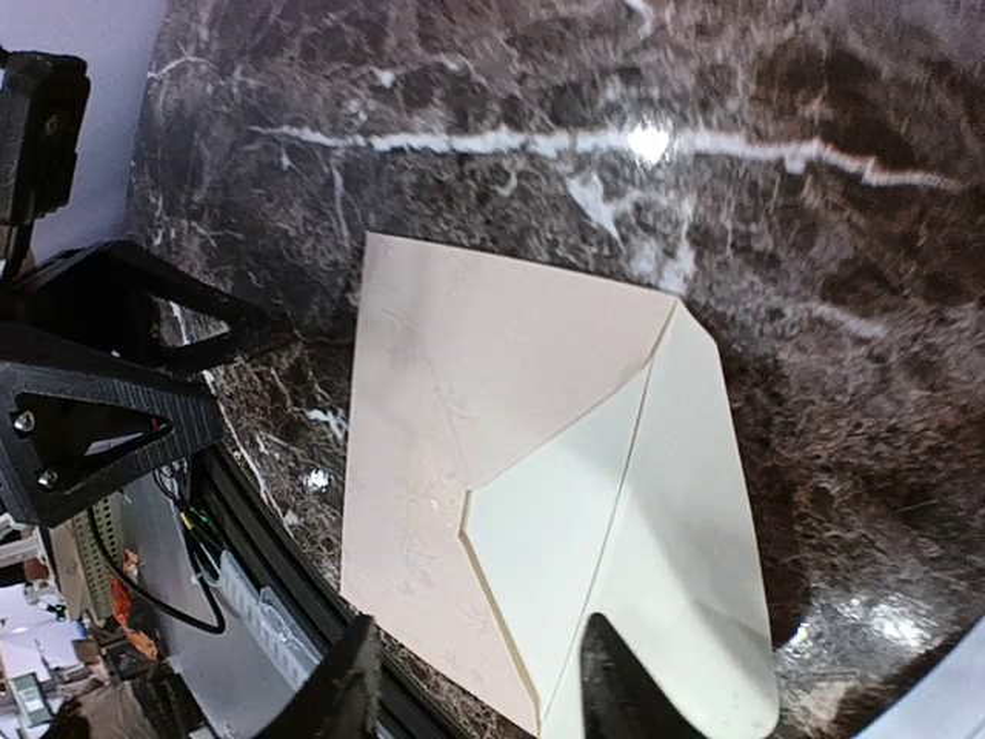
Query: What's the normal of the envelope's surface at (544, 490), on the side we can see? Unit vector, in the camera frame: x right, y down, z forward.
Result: x=-0.61, y=0.13, z=-0.78
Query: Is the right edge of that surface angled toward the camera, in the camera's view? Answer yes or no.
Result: yes
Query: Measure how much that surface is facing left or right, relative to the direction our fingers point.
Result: 40° left
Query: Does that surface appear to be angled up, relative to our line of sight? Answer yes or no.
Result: no
